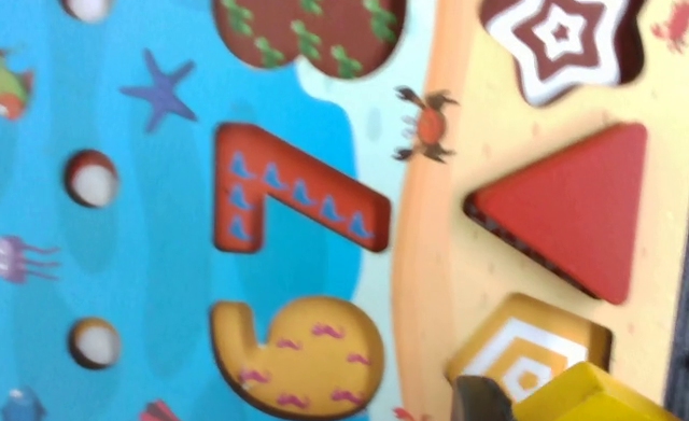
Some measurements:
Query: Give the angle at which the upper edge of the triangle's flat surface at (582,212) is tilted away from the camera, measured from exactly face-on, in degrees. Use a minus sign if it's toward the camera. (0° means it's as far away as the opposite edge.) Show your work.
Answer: Normal (right, down, forward): x=-0.03, y=0.05, z=-1.00
Result: -4
